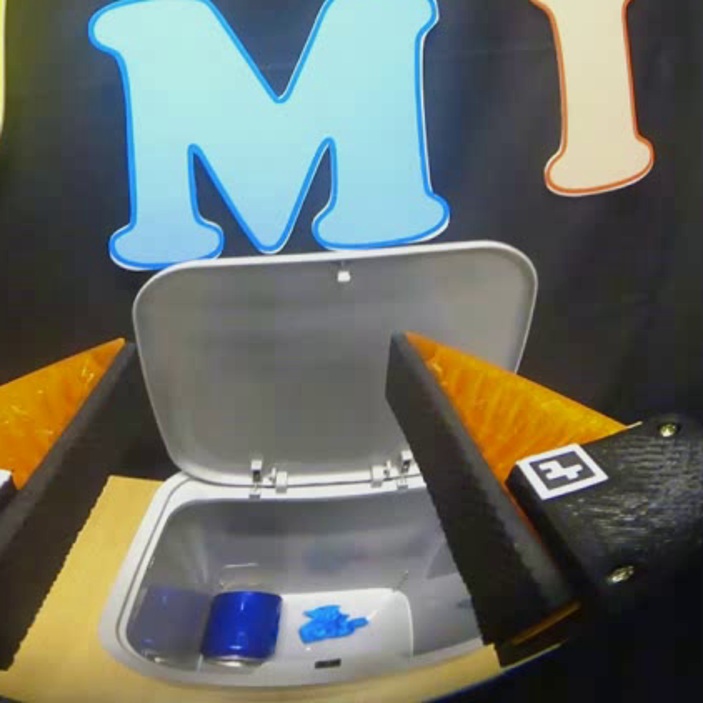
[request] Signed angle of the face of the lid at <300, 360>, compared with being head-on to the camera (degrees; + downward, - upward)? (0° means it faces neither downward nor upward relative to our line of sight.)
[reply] 40
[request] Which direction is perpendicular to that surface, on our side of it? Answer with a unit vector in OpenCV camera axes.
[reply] [0.14, 0.63, -0.77]
